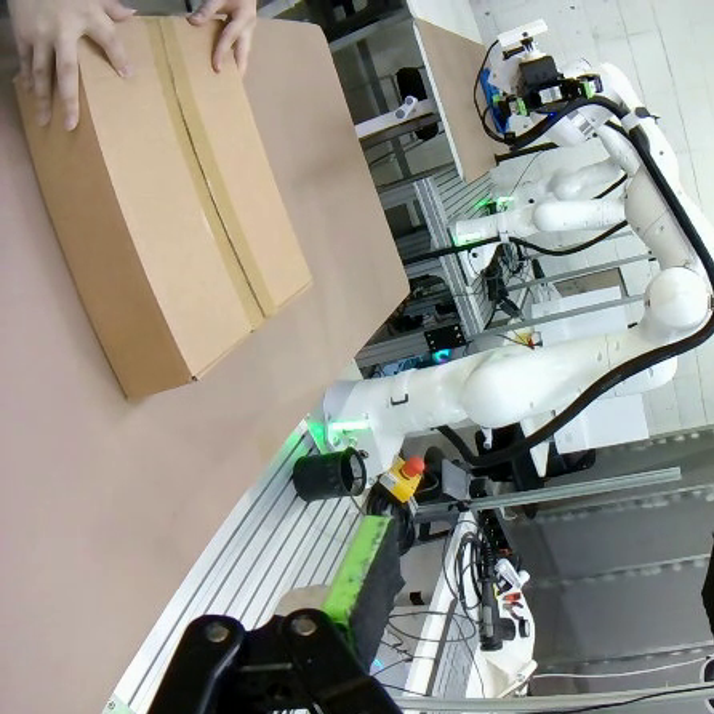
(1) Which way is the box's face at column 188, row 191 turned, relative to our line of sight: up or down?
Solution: up
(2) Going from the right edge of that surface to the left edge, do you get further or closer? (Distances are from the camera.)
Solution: closer
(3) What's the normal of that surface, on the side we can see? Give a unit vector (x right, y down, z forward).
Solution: [0.84, -0.20, -0.50]
